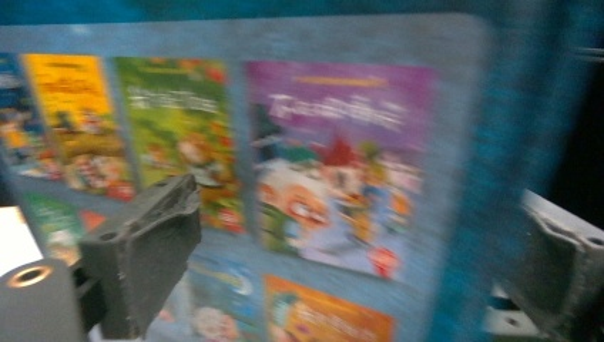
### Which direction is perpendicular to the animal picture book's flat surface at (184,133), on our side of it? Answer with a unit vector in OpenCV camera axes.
[-0.35, 0.37, -0.86]

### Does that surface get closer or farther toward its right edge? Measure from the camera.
closer

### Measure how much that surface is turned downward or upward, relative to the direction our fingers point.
6° down

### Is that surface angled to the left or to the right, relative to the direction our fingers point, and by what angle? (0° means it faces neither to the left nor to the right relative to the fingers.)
21° left

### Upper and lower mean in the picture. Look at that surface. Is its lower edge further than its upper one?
yes

